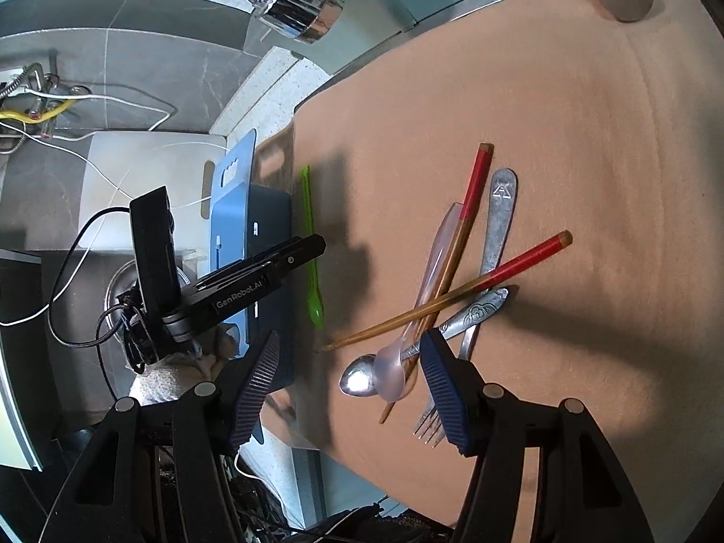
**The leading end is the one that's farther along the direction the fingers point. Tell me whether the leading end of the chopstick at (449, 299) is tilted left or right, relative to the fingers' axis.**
left

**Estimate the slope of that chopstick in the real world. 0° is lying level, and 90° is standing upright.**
0°

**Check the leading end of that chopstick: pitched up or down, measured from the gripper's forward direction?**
down

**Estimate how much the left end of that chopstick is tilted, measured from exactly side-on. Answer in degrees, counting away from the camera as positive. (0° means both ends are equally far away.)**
39

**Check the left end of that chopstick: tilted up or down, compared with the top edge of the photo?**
down

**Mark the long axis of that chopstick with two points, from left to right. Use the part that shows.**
(320, 351) and (572, 235)

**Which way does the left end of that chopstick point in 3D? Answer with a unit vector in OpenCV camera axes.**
(-0.61, 0.40, 0.68)

